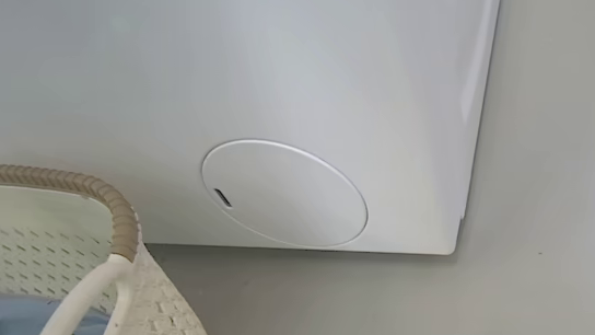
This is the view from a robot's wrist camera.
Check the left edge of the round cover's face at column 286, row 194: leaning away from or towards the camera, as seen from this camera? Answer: Away from the camera.
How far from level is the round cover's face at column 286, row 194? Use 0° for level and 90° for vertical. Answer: 90 degrees.
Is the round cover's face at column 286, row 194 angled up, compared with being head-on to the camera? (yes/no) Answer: No.
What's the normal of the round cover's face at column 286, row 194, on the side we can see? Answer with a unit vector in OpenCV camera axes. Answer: x=-0.28, y=0.74, z=-0.61
